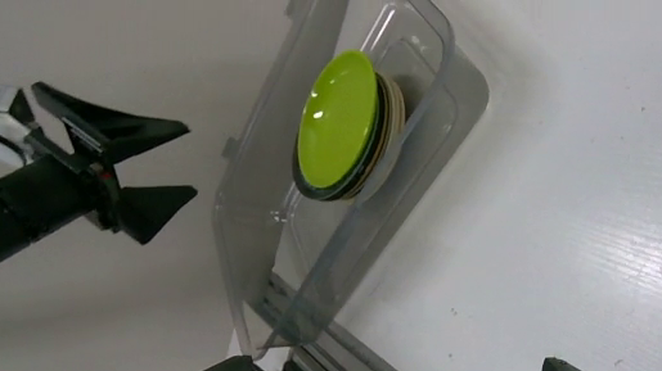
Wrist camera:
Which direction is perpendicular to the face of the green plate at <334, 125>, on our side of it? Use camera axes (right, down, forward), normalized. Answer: x=-0.83, y=-0.25, z=-0.50
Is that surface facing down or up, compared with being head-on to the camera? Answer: Up.
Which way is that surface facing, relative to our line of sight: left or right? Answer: Left.
